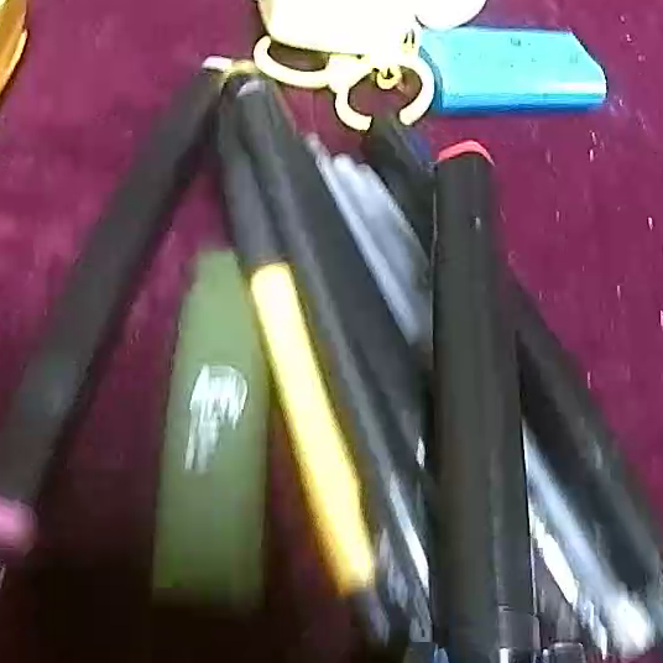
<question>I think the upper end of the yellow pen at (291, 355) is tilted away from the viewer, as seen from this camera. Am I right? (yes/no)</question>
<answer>Yes.</answer>
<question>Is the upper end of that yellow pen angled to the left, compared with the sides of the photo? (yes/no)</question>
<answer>Yes.</answer>
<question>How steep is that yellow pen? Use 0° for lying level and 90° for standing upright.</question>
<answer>7°.</answer>
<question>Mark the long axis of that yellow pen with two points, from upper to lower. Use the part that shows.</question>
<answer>(224, 120) and (368, 589)</answer>
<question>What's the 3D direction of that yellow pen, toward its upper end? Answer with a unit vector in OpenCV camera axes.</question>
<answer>x=-0.29, y=-0.86, z=0.42</answer>
